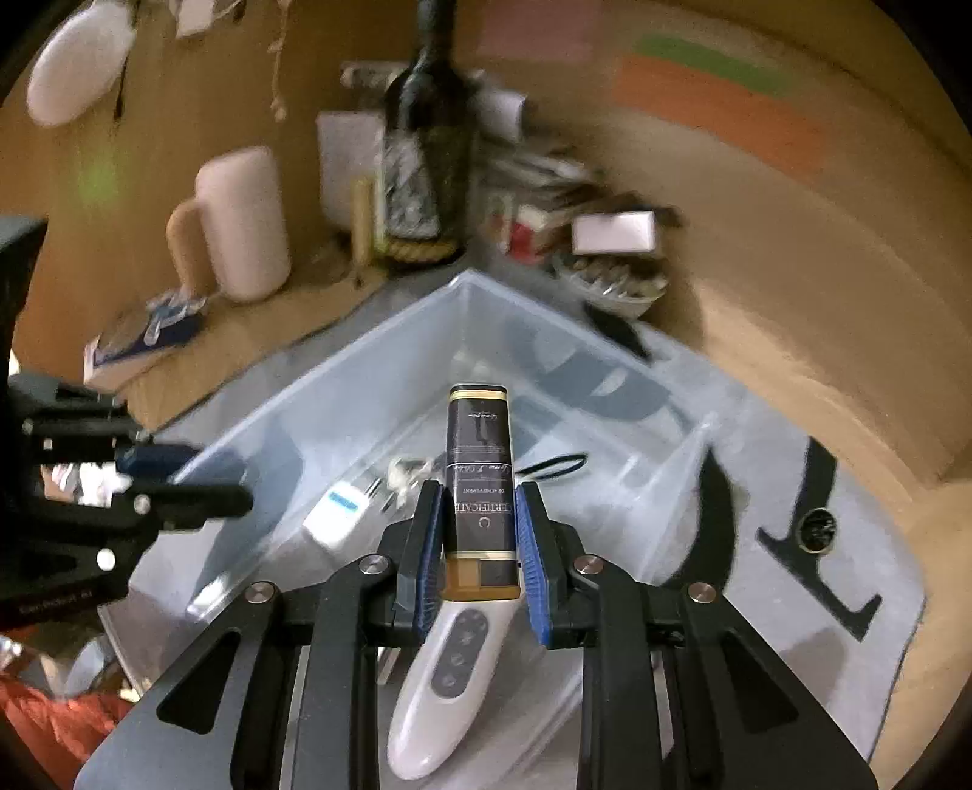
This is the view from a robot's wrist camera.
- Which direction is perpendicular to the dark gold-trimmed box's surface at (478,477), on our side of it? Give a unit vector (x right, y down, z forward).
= (0.09, -0.52, -0.85)
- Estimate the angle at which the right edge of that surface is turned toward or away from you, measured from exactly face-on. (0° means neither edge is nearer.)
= Away by 4 degrees.
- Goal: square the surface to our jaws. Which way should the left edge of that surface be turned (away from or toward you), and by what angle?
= Turn it away from me by 3 degrees.
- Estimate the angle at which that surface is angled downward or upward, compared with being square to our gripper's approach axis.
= Up by 45 degrees.
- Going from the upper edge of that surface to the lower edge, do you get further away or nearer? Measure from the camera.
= Nearer.
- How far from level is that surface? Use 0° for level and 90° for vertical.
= 10 degrees.
